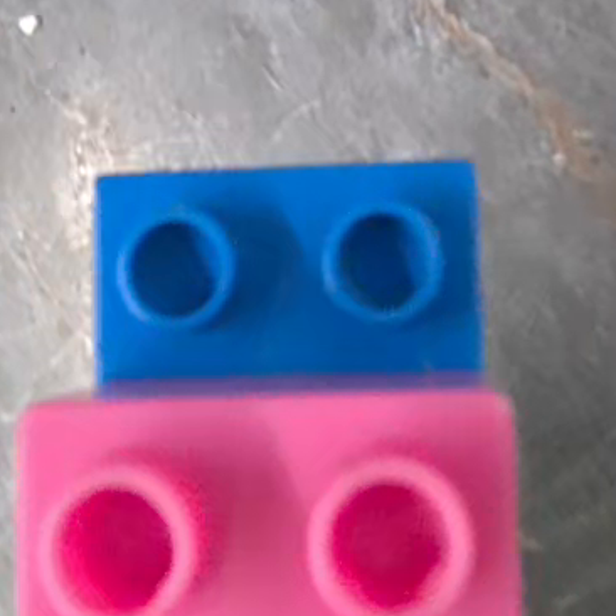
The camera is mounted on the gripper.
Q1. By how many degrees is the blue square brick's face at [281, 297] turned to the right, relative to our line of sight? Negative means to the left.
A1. -4

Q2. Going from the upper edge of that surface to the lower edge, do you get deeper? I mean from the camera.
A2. no

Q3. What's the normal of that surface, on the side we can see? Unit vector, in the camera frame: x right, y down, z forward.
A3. [-0.04, -0.17, -0.98]

